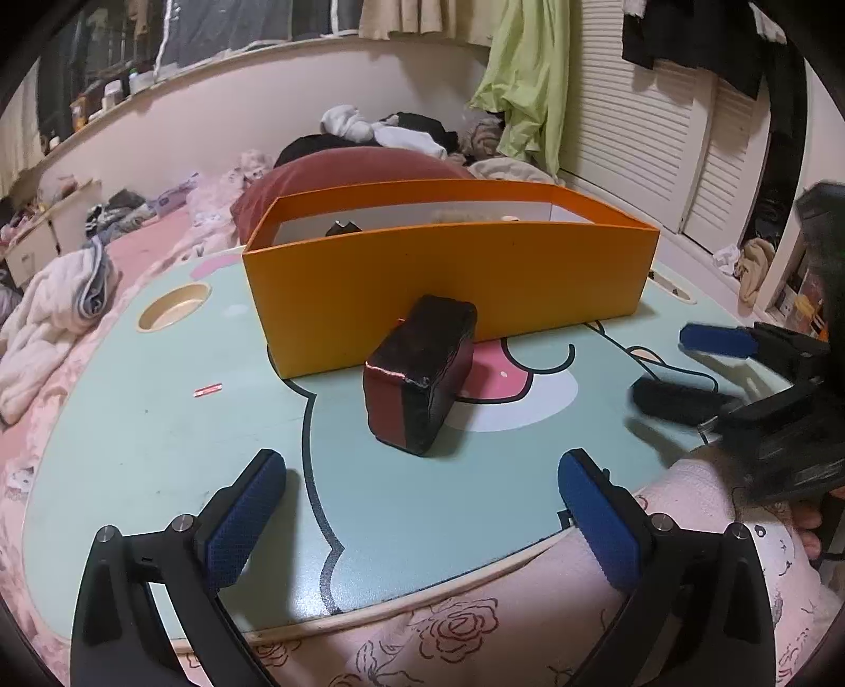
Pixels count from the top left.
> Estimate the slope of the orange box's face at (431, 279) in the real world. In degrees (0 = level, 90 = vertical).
89 degrees
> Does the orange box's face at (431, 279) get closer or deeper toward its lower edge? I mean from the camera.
Deeper
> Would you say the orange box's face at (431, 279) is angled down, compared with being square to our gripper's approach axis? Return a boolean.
True
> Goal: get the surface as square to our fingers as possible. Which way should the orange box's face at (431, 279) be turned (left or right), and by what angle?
Turn it 18 degrees left
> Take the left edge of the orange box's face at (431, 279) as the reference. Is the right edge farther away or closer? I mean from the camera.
Farther away
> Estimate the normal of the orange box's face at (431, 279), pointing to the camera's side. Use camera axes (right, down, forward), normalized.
(0.28, 0.60, -0.75)
